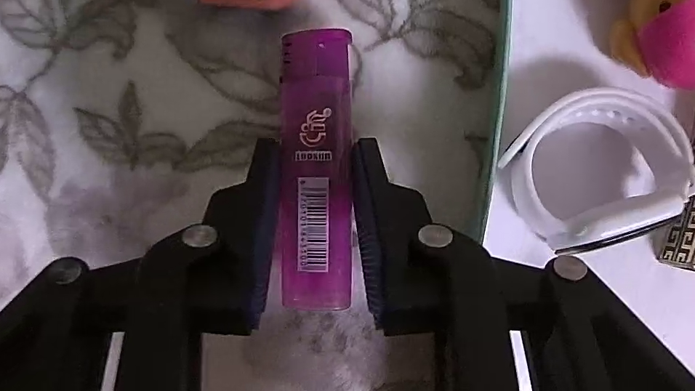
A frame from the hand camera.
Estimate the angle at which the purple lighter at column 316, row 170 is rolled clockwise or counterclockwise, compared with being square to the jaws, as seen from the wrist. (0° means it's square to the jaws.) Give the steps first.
Ends: upper column 315, row 29; lower column 317, row 309
Axis, lower to upper (right, down, forward): x=-0.02, y=-1.00, z=-0.06
Fingers: x=-0.08, y=-0.58, z=0.81
Result: counterclockwise by 1 deg

